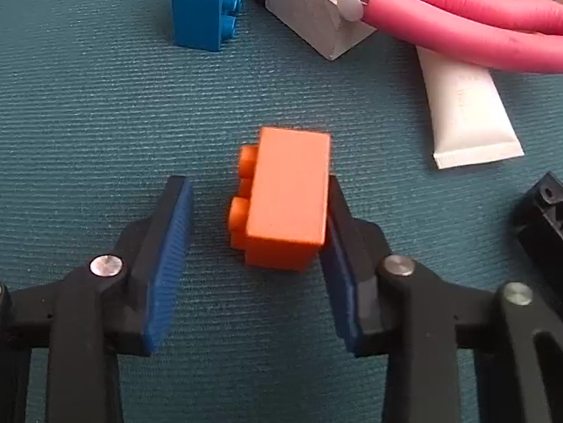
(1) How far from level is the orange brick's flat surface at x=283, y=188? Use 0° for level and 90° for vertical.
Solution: 3 deg
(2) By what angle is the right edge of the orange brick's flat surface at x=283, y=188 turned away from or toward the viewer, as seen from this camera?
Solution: away by 5 deg
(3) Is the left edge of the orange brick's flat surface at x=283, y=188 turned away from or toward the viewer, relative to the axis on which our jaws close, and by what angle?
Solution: away by 1 deg
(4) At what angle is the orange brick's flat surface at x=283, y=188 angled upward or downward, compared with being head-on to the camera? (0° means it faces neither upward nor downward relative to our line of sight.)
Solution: up by 21 deg
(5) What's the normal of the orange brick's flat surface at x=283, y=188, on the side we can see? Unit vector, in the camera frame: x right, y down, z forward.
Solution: x=0.07, y=-0.31, z=-0.95
